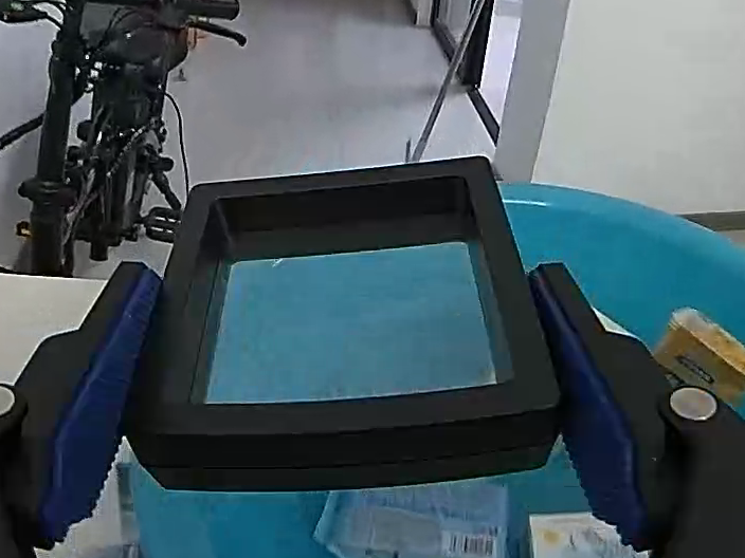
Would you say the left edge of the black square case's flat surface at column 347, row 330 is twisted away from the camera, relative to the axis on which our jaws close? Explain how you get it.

Normal (right, down, forward): [-0.12, -0.78, -0.61]
Line between the fingertips: [1.00, 0.00, 0.06]
Result: yes

